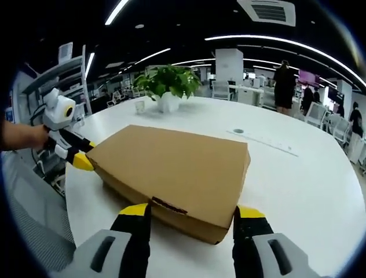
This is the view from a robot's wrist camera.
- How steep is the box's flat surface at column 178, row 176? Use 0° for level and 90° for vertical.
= 3 degrees
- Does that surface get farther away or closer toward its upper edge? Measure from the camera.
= Farther away
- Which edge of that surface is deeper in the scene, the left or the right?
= The left edge
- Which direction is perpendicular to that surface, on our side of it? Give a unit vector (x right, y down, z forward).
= [-0.11, -0.86, -0.49]
